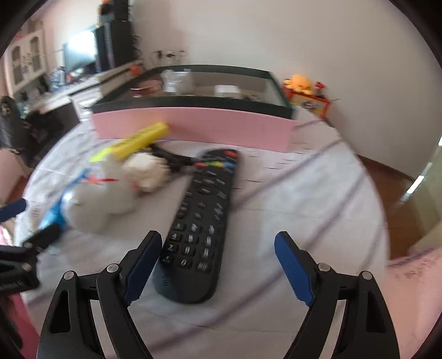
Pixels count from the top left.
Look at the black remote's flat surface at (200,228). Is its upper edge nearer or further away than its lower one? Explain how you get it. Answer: Normal (right, down, forward): (0.01, -0.69, -0.72)
Result: further away
